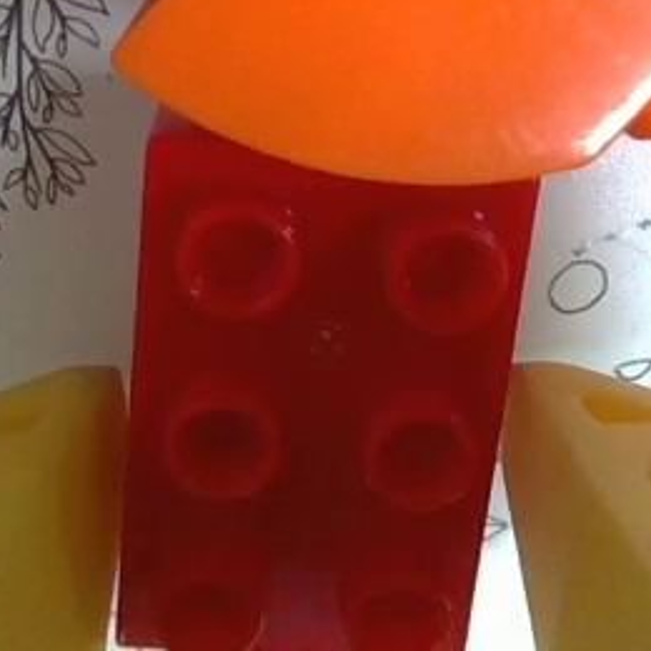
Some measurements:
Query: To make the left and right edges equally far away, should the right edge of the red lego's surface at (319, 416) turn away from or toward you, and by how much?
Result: Turn it toward me by 2°
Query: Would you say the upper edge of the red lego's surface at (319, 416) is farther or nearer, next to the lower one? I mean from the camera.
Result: Nearer
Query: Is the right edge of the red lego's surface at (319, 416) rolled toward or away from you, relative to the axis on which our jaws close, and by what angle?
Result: Away by 1°
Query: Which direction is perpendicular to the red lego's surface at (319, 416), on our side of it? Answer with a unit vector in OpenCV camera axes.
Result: (0.04, 0.51, -0.86)
